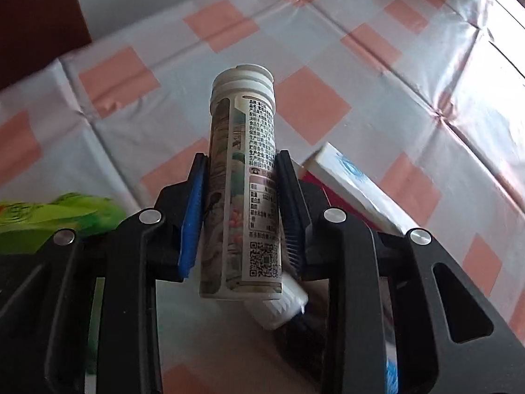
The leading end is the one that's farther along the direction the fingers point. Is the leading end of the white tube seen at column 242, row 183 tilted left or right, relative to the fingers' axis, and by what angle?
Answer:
right by 2 deg
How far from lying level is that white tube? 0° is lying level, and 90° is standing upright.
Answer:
14 deg
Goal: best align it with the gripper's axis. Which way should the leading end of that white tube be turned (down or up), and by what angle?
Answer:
turn it down by 26 deg
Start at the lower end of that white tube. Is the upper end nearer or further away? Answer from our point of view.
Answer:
further away
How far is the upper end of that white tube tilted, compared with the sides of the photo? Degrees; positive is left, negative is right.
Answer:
-2
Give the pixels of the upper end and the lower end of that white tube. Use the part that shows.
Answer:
column 245, row 64 and column 238, row 300
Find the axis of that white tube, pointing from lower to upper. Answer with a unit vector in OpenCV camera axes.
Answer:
x=-0.02, y=-0.88, z=0.47
